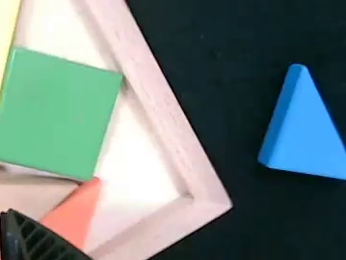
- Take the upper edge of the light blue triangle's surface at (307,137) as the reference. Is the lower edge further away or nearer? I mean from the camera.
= further away
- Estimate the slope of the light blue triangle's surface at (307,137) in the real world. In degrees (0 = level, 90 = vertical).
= 2°
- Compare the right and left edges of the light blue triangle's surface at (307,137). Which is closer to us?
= the left edge
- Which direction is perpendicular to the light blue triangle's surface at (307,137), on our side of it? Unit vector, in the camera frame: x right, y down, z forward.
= [0.34, 0.19, -0.92]
